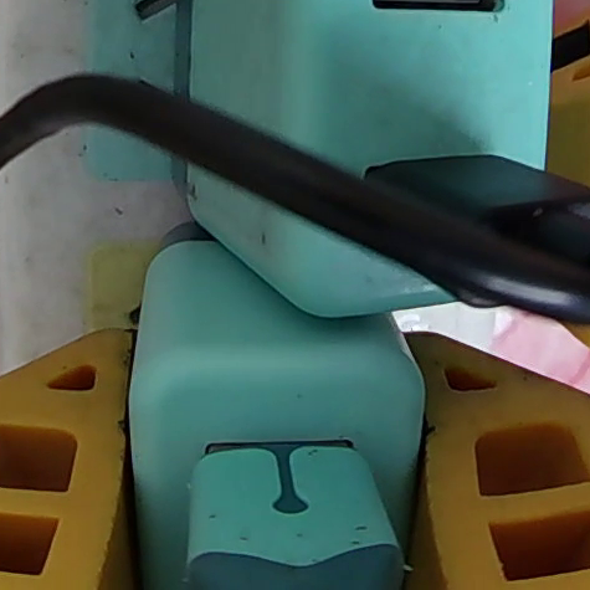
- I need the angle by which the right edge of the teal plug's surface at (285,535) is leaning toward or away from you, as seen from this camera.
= Away by 2 deg
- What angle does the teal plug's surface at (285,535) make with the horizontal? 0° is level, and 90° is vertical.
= 76 deg
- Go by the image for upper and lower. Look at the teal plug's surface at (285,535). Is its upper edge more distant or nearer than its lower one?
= More distant
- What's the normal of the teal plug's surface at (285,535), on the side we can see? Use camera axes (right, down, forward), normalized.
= (0.03, -0.81, -0.59)
